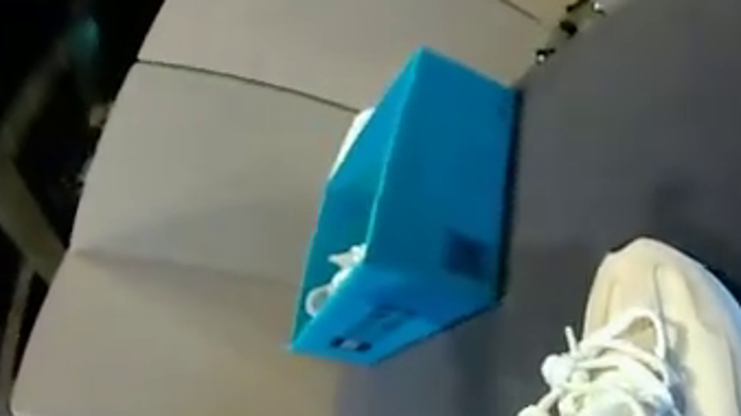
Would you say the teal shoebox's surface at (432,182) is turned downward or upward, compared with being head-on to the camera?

Upward

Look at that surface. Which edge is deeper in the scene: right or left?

The right edge

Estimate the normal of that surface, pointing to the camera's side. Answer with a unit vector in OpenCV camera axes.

(0.35, -0.44, -0.83)

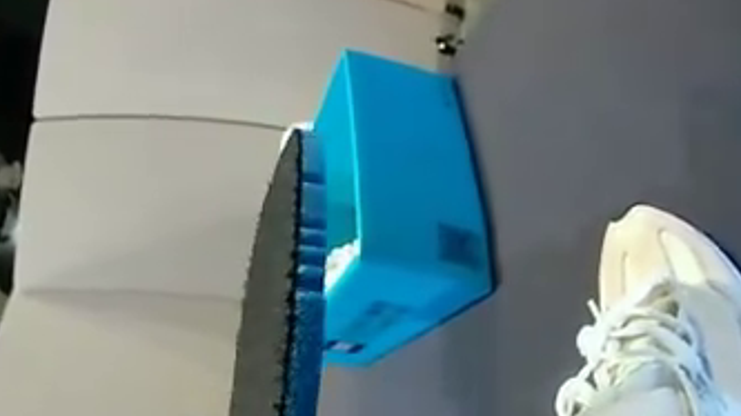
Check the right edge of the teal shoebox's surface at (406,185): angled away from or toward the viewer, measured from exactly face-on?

Away from the viewer

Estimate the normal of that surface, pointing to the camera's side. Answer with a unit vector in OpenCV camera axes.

(0.38, -0.51, -0.77)

